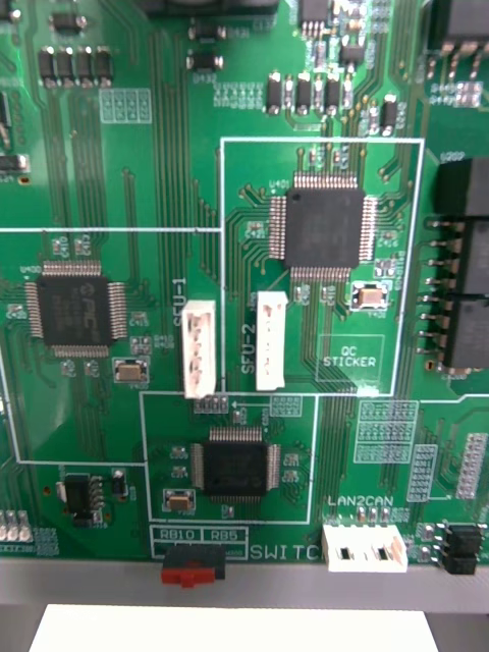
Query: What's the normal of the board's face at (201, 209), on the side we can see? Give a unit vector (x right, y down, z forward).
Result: (-0.01, 0.29, -0.96)
